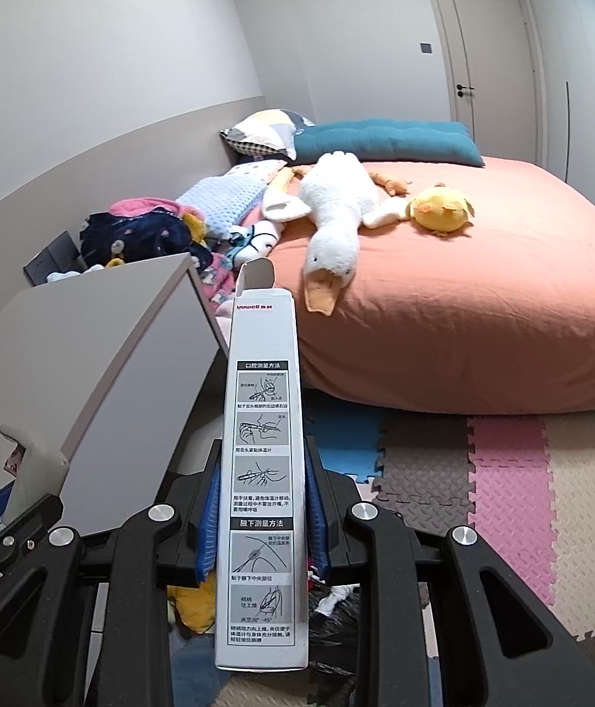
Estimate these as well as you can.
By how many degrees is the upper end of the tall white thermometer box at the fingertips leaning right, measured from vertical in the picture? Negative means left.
1
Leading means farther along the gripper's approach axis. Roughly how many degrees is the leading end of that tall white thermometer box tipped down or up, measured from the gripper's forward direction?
up by 40 deg
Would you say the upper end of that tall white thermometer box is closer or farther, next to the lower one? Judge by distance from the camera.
farther
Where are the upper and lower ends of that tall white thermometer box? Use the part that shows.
(266,286) and (261,672)
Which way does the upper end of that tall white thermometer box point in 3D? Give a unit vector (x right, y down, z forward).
[-0.05, -0.79, 0.61]
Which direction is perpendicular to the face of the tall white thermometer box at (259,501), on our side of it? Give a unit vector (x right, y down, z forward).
[0.01, -0.61, -0.79]
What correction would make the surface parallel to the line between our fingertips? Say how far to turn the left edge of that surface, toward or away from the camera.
turn it toward the camera by 4 deg
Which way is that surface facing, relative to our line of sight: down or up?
up
